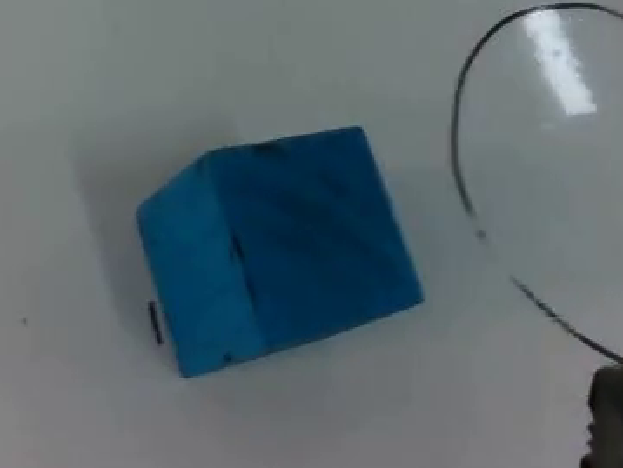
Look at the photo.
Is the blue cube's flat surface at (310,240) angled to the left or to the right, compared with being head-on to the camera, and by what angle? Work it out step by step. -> Normal (right, down, forward): (0.45, -0.30, -0.84)
Result: 28 degrees right
